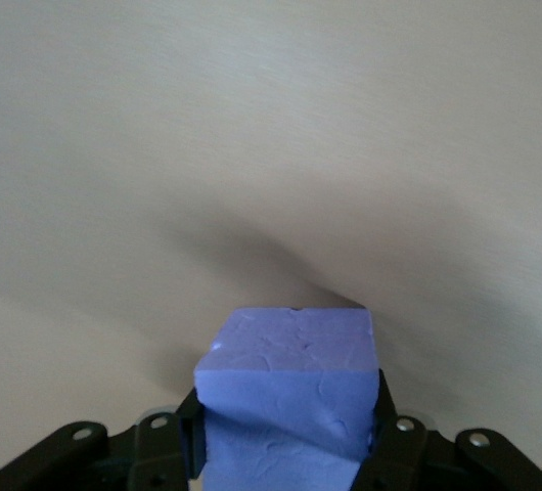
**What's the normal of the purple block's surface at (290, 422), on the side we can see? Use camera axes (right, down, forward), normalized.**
(-0.13, 0.18, -0.97)

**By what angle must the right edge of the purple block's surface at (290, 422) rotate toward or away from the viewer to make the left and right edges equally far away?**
turn it 5 degrees away from the viewer

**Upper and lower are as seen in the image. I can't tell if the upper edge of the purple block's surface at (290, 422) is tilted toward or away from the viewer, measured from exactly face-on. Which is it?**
toward

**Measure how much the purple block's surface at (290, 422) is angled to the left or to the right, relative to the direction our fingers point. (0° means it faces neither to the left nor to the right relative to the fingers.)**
1 degree left

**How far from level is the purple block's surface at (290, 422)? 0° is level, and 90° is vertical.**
1 degree

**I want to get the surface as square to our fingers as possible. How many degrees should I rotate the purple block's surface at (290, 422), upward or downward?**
turn it 6 degrees up

